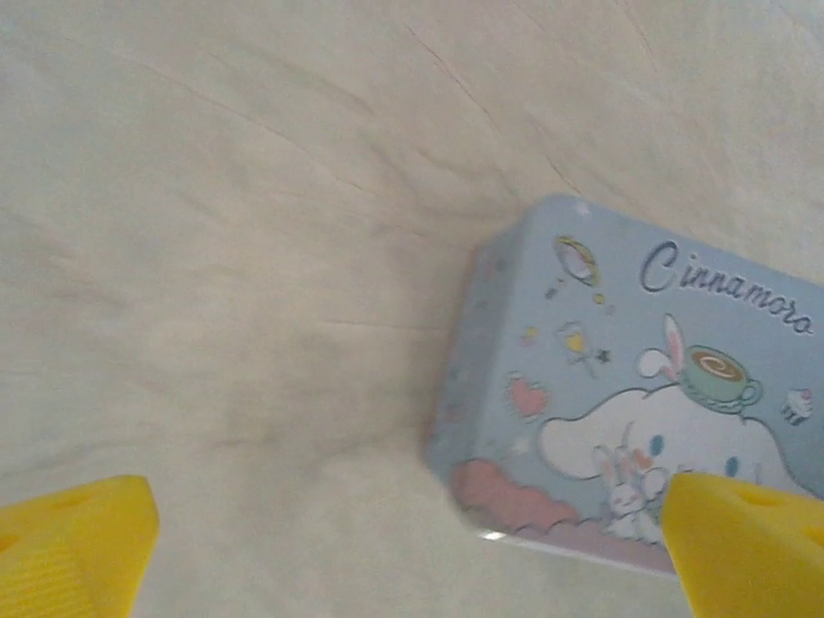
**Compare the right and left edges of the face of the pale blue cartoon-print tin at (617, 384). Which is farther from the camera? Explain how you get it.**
Normal (right, down, forward): [0.20, -0.07, -0.98]
Result: the right edge

